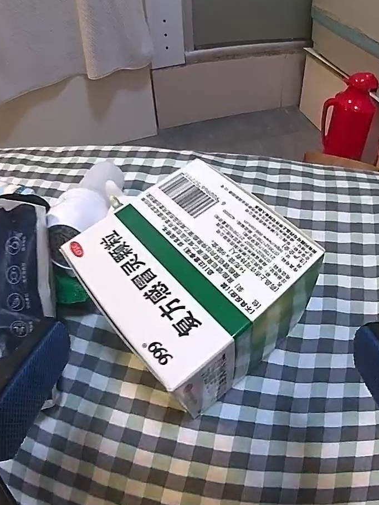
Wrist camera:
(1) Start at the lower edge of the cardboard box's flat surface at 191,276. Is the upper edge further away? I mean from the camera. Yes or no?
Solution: Yes
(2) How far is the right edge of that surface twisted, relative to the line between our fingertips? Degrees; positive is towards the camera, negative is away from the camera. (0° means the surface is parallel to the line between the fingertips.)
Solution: -2
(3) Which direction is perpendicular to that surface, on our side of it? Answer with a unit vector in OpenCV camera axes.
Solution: x=-0.03, y=-0.46, z=-0.89
